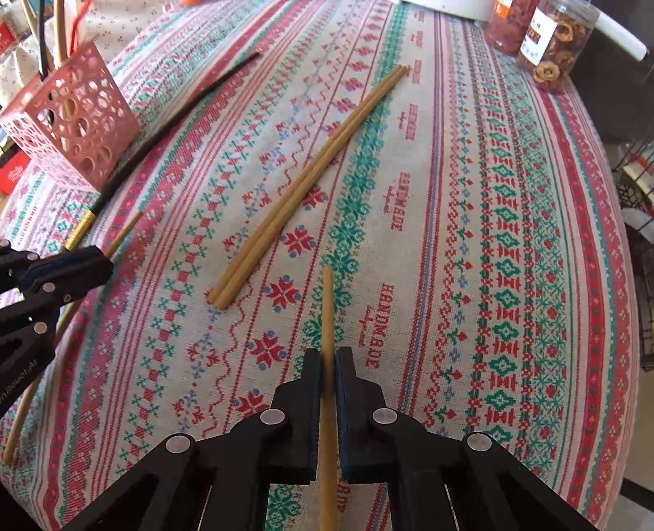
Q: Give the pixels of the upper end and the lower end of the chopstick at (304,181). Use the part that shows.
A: (403,65) and (216,306)
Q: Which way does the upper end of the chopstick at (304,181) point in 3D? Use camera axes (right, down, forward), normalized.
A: (0.51, -0.81, 0.29)
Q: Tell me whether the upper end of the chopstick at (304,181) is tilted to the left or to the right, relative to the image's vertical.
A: right
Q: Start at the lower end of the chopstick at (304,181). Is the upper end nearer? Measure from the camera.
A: no
